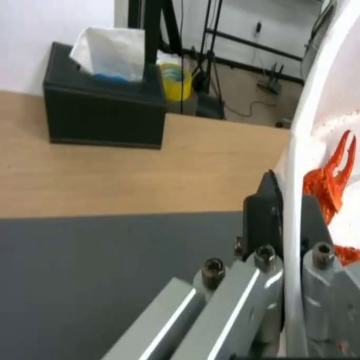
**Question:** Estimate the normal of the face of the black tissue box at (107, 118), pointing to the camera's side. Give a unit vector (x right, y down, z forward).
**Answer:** [0.19, 0.67, -0.72]

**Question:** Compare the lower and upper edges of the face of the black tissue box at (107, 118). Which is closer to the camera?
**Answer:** The upper edge.

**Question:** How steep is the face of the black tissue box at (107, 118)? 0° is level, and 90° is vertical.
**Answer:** 90°.

